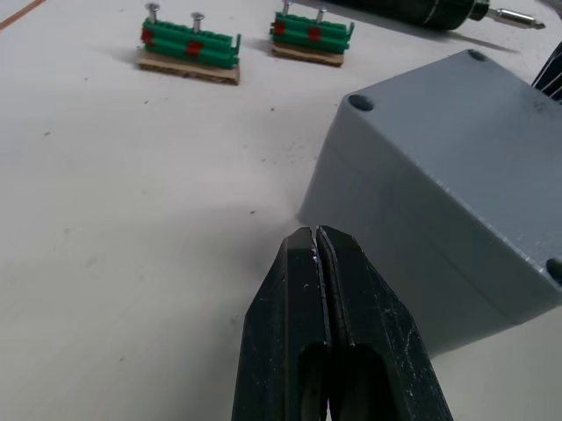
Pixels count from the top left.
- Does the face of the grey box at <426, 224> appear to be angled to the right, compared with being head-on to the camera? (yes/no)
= No.
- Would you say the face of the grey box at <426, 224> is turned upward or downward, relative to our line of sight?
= Down.
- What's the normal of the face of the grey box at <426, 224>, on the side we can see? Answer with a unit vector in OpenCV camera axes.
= (-0.77, 0.40, -0.50)
